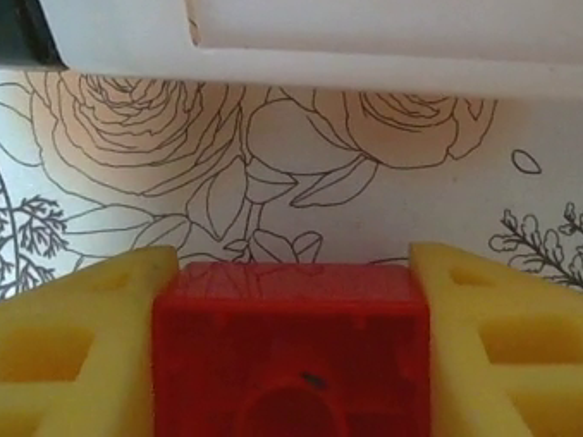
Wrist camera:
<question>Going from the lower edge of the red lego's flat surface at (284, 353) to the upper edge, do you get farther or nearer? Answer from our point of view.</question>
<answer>Nearer</answer>
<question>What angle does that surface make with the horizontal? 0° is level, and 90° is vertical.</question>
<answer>5 degrees</answer>
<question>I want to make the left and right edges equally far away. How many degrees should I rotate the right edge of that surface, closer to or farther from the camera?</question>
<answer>0 degrees</answer>
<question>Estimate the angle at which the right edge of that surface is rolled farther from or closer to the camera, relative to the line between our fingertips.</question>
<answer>Closer by 1 degree</answer>
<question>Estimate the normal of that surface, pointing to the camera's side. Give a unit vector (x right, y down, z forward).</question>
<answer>x=0.00, y=0.21, z=-0.98</answer>
